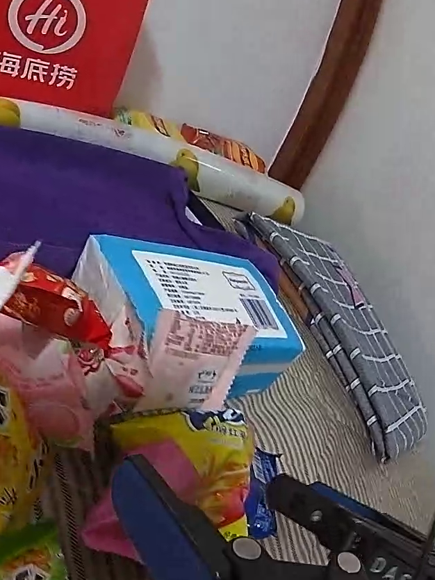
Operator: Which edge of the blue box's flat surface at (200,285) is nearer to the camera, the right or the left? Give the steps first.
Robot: Normal (right, down, forward): (0.57, -0.69, -0.44)
Result: left
